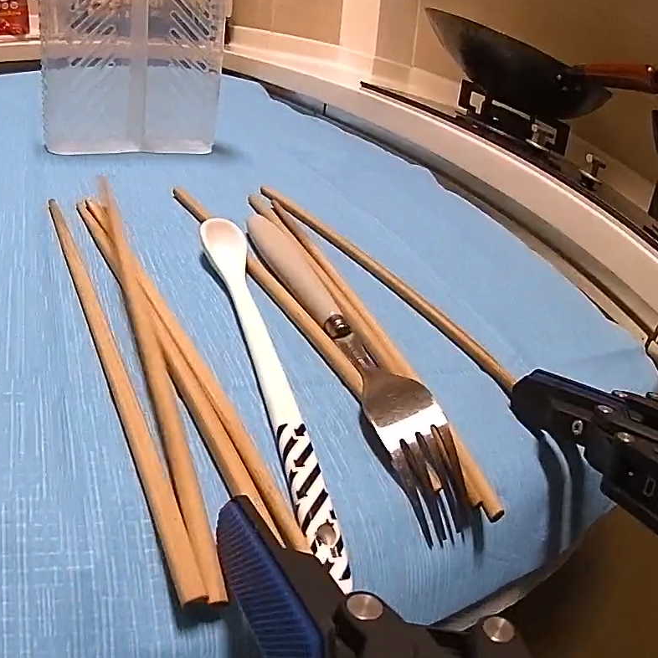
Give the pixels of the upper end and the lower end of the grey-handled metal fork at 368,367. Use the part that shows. 252,217 and 463,529
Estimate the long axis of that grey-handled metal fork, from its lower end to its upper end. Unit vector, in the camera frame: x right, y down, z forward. x=-0.44, y=-0.60, z=0.67
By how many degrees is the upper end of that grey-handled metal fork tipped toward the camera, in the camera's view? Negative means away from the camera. -42
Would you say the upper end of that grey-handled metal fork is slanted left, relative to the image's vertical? Yes.
